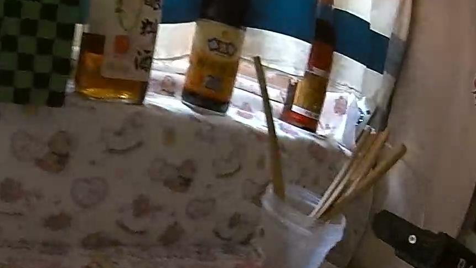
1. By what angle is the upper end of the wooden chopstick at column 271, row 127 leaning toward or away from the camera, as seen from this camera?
Toward by 14 deg
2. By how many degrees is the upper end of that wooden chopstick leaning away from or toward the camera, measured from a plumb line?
Toward by 9 deg
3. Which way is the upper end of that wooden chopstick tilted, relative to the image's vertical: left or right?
Left
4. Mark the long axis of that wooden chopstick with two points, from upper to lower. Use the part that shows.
column 255, row 56 and column 279, row 200
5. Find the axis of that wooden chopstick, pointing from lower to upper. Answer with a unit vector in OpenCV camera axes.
[-0.18, -0.95, -0.24]
